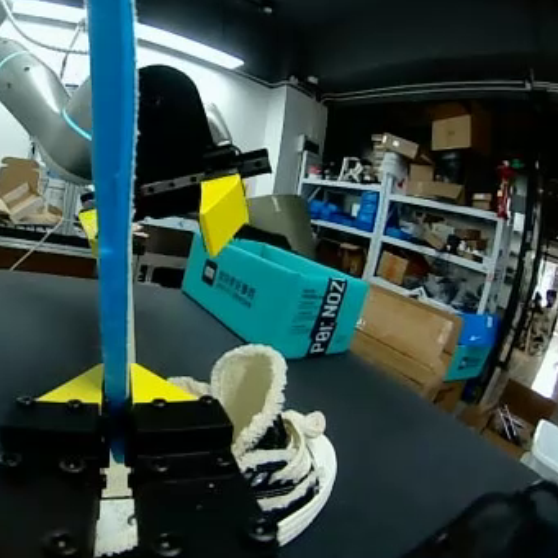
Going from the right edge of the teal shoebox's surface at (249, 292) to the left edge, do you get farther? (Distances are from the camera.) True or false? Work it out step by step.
Normal (right, down, forward): x=-0.70, y=-0.07, z=-0.71
Result: True
